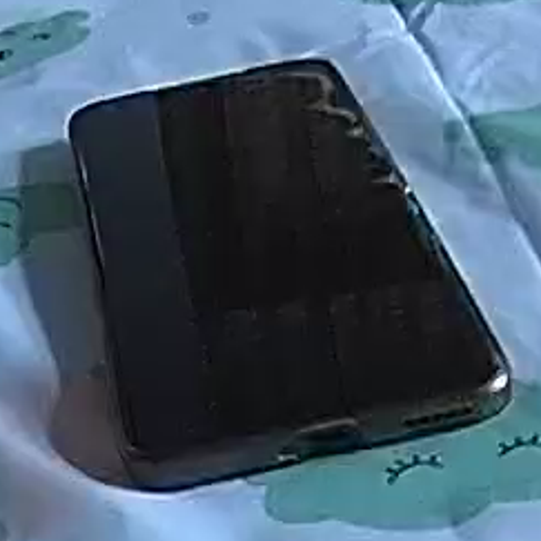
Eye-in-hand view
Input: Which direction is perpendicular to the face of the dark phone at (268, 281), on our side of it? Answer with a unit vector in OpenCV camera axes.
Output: (-0.14, -0.83, -0.54)
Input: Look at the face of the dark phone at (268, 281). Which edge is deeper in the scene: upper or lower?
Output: Upper.
